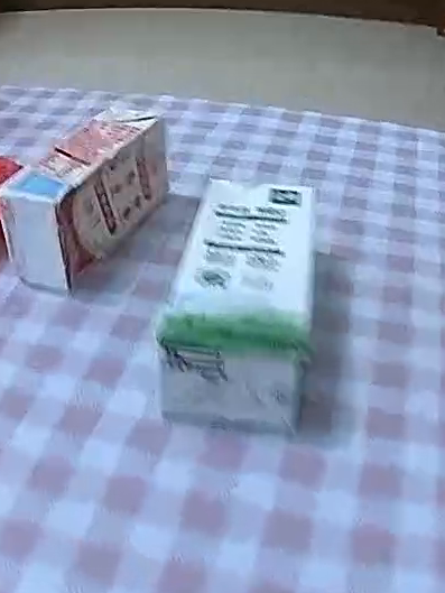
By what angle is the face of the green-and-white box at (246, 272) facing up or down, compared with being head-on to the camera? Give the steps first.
Normal (right, down, forward): x=0.04, y=-0.81, z=-0.59
Result: 56° up
